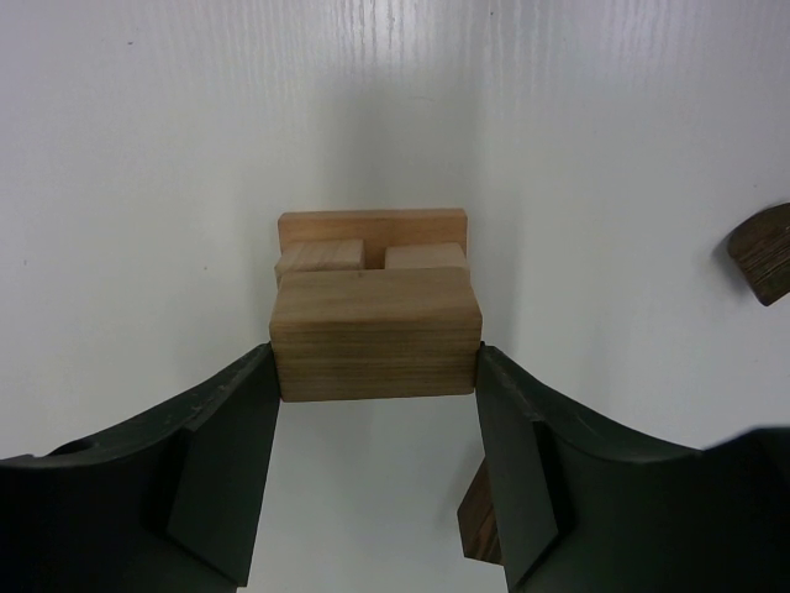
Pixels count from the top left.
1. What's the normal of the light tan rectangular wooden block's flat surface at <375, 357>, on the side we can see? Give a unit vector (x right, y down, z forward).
x=0.03, y=0.47, z=-0.88
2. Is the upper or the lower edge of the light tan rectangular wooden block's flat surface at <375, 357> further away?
lower
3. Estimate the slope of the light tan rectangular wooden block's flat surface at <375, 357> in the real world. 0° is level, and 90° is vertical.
6°
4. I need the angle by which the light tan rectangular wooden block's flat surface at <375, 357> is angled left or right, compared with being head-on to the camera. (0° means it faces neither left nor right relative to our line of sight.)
0°
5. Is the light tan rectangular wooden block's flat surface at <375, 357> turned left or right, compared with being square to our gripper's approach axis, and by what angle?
right by 2°
